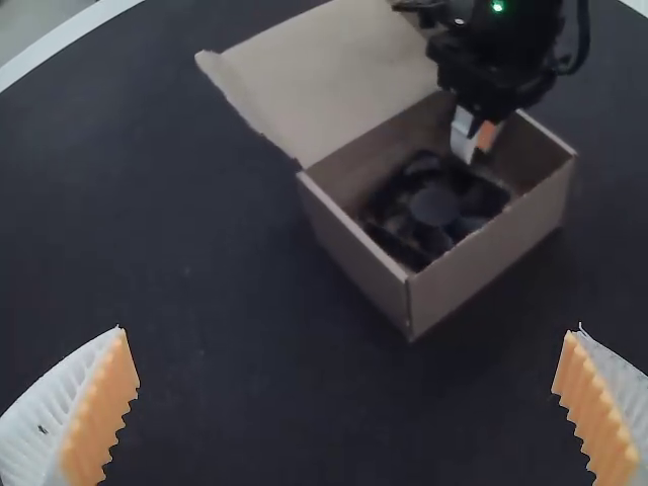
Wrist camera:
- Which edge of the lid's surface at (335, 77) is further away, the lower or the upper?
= The upper edge.
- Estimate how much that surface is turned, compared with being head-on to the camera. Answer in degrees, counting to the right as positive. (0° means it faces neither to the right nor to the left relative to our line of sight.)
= 5
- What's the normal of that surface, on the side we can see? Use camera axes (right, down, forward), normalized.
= [0.05, -0.28, -0.96]
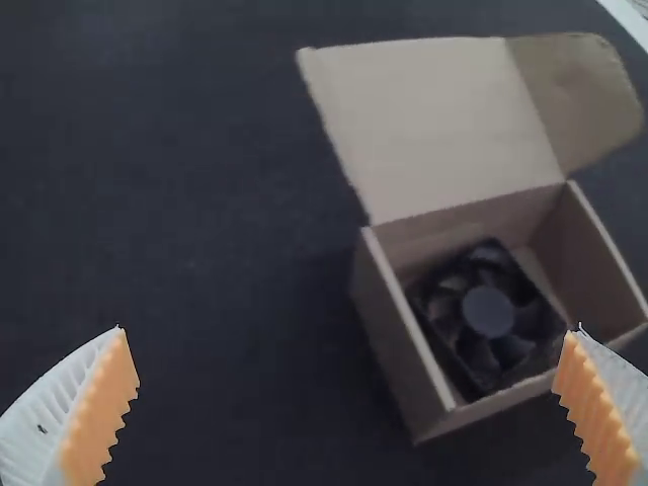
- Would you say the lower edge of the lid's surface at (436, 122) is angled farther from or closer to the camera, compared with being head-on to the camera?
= Closer to the camera.
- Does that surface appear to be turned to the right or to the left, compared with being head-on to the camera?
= To the right.
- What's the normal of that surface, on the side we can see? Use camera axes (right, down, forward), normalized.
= [0.18, -0.21, -0.96]
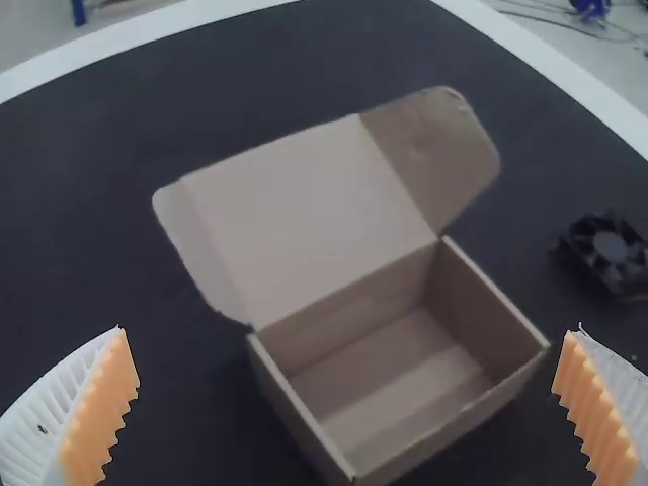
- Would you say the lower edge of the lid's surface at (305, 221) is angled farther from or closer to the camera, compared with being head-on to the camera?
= Closer to the camera.
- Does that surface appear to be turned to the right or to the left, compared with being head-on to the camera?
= To the right.
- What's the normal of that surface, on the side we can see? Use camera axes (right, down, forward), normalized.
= [0.20, -0.37, -0.91]
